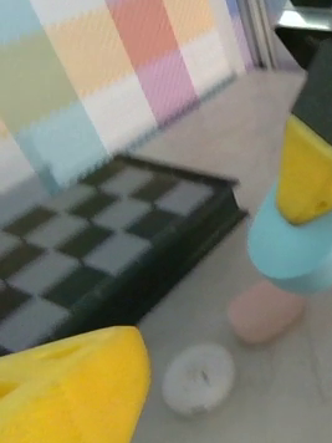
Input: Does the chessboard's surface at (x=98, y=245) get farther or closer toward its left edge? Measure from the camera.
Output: Farther
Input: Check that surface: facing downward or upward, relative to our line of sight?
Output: Up
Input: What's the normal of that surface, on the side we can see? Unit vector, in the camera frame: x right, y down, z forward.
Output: x=-0.32, y=-0.76, z=-0.56
